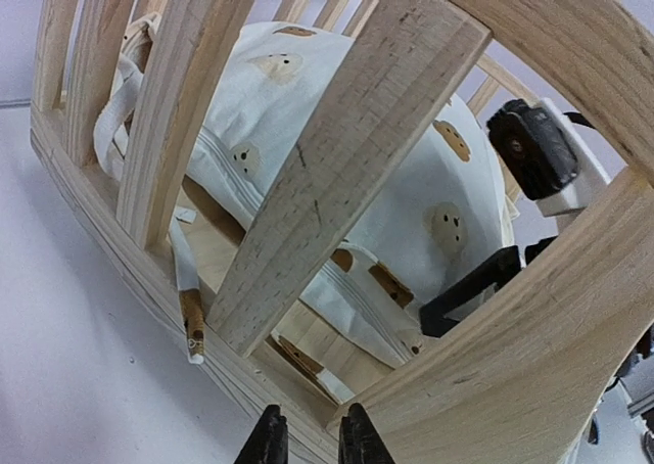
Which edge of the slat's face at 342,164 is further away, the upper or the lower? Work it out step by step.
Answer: Normal (right, down, forward): x=-0.46, y=0.36, z=-0.81
Result: the lower edge
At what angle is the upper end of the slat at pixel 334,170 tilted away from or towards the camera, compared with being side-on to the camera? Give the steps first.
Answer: Ends: upper 451,2; lower 222,341
Axis, lower to upper (right, down, forward): x=0.49, y=-0.66, z=-0.57
Result: towards the camera by 38 degrees
